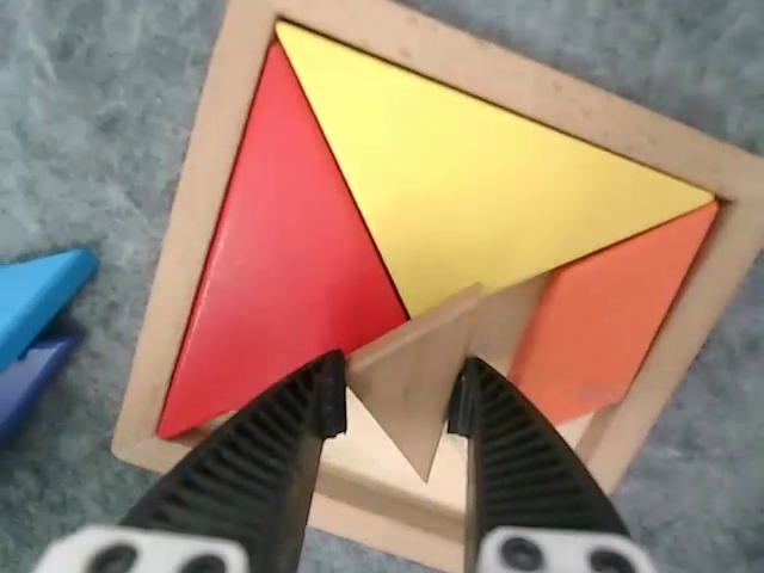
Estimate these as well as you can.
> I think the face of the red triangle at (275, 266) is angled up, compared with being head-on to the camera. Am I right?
Nope
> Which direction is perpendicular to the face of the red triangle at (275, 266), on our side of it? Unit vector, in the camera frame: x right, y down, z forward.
[-0.04, 0.35, -0.94]
